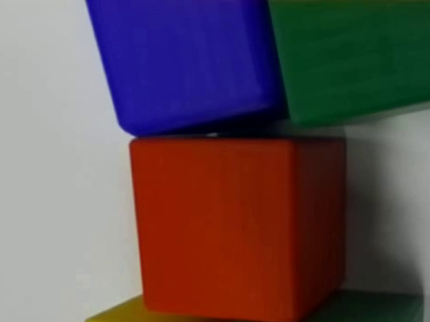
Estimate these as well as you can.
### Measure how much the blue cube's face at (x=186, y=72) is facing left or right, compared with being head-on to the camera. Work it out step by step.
Normal (right, down, forward): x=-0.44, y=0.09, z=-0.89
Result: left by 28 degrees

